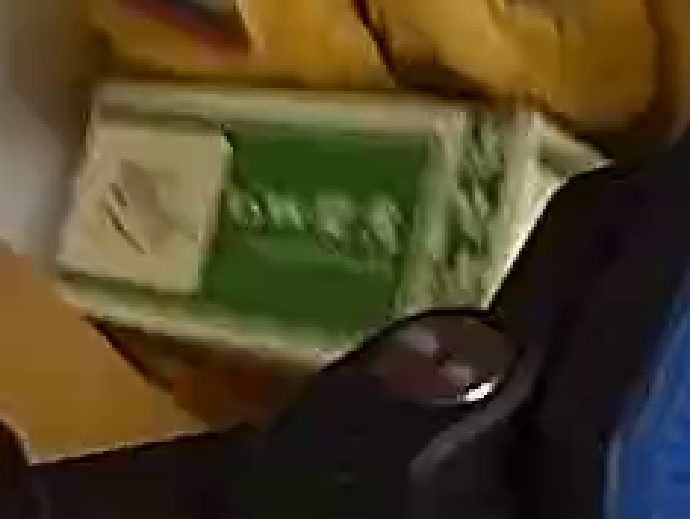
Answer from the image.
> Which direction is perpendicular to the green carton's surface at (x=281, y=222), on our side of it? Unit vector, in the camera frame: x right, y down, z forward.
(-0.61, -0.25, -0.75)
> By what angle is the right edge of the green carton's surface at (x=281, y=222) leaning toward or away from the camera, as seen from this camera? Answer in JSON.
{"direction": "toward", "degrees": 41}
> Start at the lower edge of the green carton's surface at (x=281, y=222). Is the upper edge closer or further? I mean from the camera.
Further
